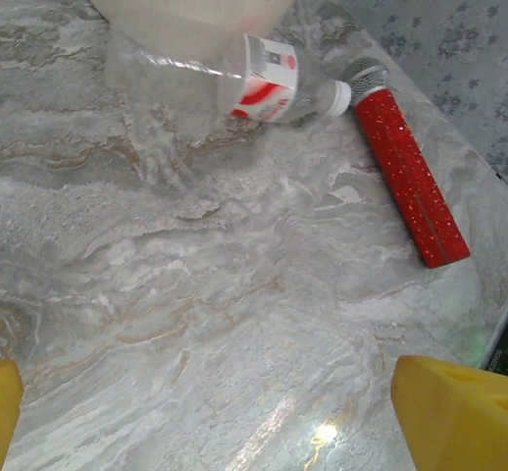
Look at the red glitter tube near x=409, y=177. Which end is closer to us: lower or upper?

lower

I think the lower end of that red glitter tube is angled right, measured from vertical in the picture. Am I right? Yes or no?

yes

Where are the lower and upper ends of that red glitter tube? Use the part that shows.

x=450, y=263 and x=369, y=94

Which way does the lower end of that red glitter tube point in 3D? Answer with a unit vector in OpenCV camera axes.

[0.34, 0.92, -0.16]

